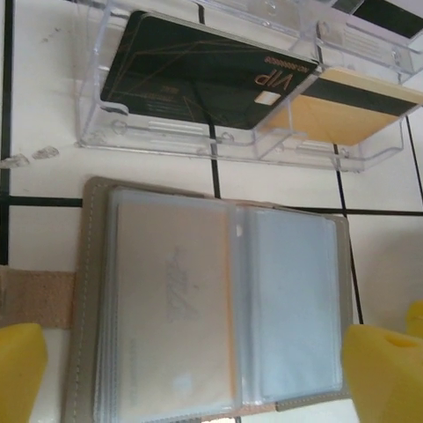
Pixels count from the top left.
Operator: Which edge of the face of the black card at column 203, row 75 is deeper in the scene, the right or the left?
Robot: The right edge.
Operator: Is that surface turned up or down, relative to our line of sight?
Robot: Down.
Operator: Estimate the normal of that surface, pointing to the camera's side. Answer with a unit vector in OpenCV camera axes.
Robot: x=0.20, y=0.93, z=-0.30
